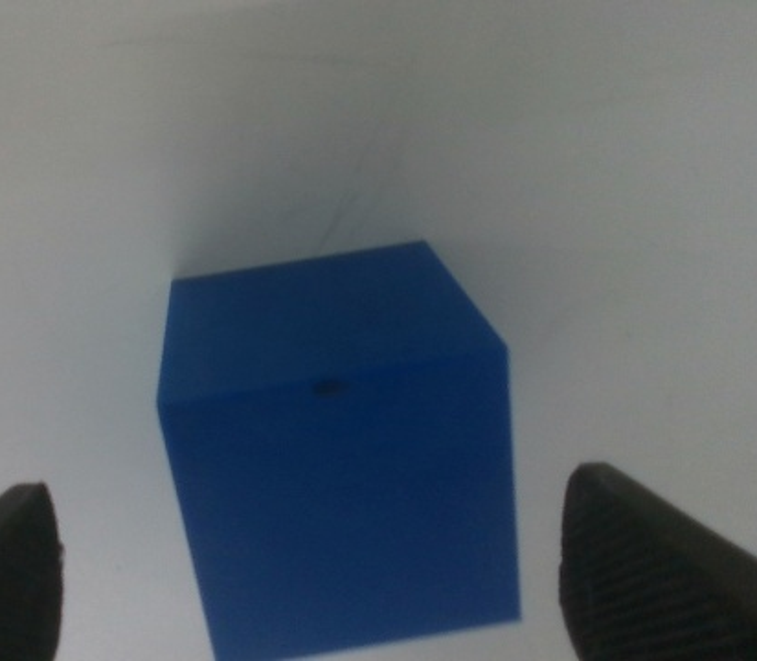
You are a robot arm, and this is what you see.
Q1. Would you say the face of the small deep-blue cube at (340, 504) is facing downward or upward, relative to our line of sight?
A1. Downward.

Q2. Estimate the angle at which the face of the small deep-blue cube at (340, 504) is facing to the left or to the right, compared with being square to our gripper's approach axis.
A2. To the right by 4°.

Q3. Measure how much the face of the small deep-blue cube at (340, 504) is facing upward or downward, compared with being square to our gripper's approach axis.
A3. Downward by 3°.

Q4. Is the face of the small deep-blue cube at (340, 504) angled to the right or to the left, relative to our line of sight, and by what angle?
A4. To the right by 9°.

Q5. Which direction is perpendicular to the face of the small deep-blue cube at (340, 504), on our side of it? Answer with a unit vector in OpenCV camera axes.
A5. (0.18, 0.40, -0.90)

